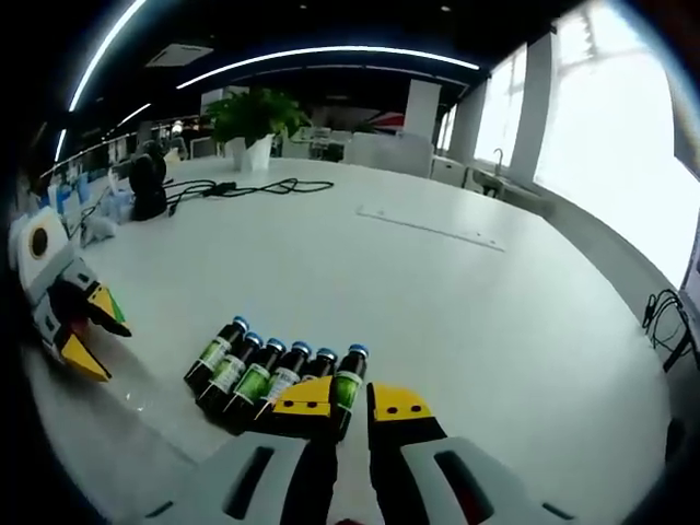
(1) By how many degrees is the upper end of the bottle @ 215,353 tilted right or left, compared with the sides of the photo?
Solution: 38 degrees right.
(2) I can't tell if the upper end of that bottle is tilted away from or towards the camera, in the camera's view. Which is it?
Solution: Away from the camera.
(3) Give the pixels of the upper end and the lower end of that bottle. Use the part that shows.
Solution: 243,318 and 188,388
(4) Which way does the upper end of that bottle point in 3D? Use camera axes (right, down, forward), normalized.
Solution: x=0.28, y=-0.49, z=0.82
